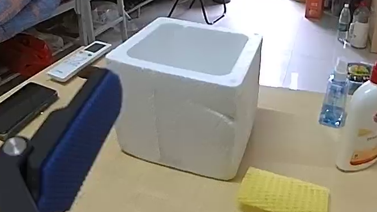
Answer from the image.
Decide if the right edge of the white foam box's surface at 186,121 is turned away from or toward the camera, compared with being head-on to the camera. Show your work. Normal (right, down, forward): (-0.34, 0.53, -0.77)
Result: Toward
